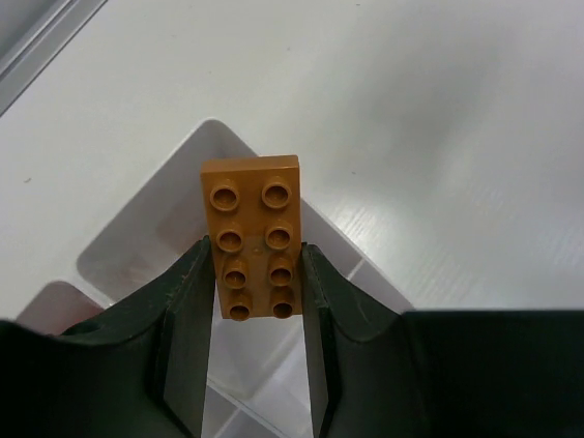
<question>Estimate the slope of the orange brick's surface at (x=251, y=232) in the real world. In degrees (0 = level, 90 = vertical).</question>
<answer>38 deg</answer>
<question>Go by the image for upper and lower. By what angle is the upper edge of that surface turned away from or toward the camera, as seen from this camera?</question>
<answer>28 deg toward</answer>
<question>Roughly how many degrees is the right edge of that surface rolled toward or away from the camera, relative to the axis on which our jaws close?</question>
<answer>0 deg</answer>
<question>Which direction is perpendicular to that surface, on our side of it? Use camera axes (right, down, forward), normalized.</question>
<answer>(0.04, 0.44, -0.90)</answer>
